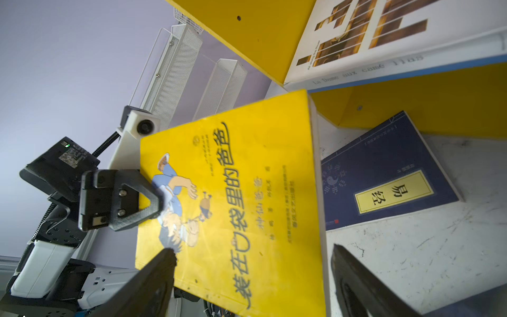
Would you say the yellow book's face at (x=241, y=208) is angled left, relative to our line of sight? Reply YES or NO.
YES

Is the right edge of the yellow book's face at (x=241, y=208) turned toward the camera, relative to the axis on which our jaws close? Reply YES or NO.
YES

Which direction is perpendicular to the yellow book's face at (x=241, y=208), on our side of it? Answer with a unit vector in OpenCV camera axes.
(-0.54, -0.03, -0.84)

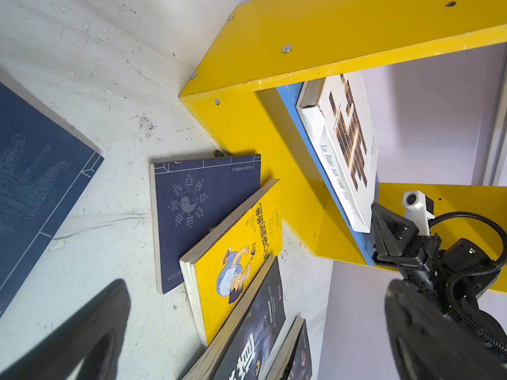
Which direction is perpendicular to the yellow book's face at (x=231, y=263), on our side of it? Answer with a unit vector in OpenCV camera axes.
(0.85, 0.23, -0.47)

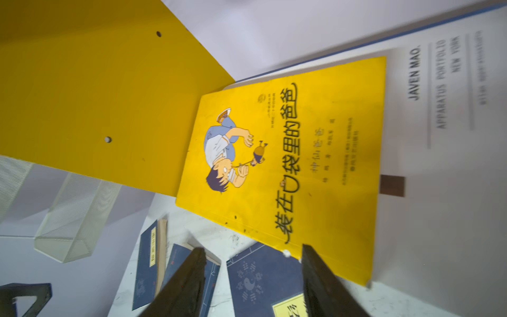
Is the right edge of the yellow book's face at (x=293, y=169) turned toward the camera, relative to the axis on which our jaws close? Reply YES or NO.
YES

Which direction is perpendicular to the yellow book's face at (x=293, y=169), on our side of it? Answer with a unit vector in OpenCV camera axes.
(-0.57, -0.27, -0.77)

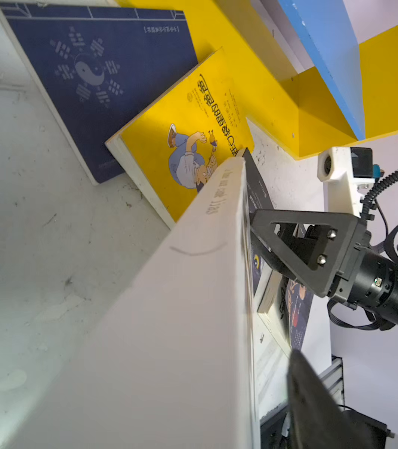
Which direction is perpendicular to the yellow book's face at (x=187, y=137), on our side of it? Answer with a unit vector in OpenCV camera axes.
(0.79, 0.05, -0.61)

